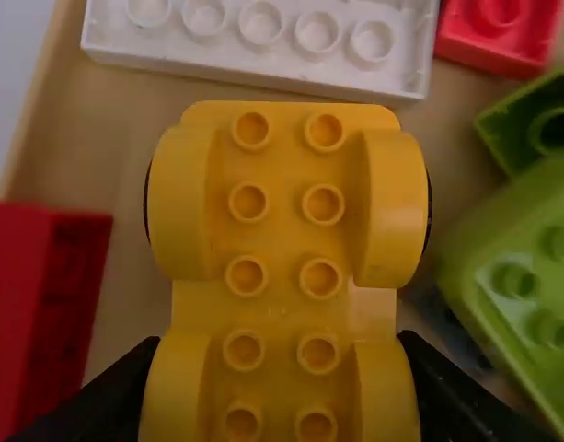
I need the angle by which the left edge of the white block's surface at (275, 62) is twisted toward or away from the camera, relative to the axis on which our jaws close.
Toward by 1 degree.

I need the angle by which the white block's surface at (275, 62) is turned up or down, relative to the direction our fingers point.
Up by 18 degrees.

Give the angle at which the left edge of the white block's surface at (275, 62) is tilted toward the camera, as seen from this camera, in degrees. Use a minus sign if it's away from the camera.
0

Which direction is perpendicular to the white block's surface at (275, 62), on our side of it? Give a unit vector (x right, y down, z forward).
x=0.02, y=0.13, z=-0.99

